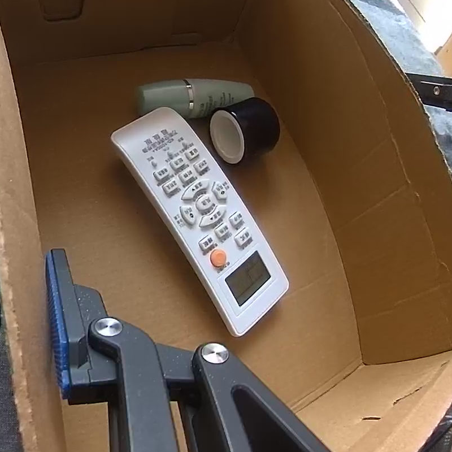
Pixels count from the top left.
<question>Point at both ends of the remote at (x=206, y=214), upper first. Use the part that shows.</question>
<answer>(x=134, y=115) and (x=266, y=319)</answer>
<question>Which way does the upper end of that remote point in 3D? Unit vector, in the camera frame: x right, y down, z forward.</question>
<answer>x=-0.56, y=-0.82, z=-0.11</answer>
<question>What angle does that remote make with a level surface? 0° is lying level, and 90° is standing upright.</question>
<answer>5°</answer>
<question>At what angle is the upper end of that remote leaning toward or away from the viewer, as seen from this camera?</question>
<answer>Toward by 3°</answer>
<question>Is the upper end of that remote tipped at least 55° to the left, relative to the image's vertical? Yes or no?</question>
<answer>No</answer>
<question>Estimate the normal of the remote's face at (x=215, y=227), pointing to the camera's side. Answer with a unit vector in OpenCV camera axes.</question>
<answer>x=0.50, y=-0.23, z=-0.83</answer>
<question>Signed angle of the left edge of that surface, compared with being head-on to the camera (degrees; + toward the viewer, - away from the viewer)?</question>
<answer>29</answer>
